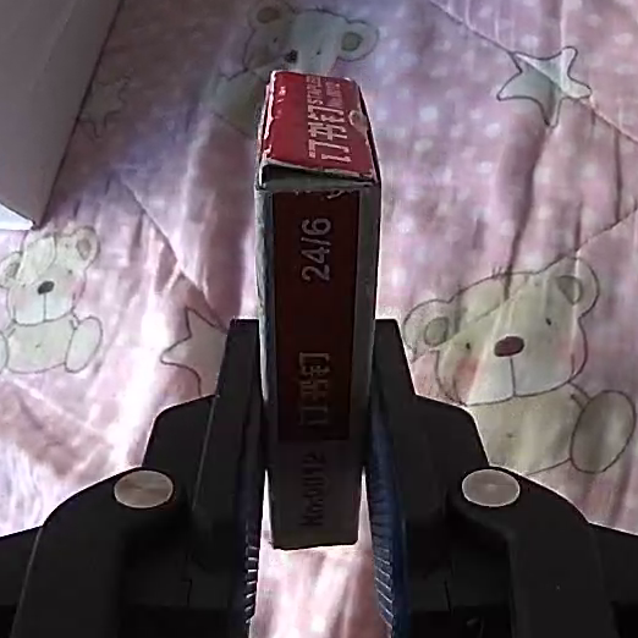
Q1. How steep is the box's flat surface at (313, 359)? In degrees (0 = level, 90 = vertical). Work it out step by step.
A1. Normal (right, down, forward): (0.06, 0.55, -0.84)
Up: (-0.43, -0.26, -0.86)
Result: 57°.

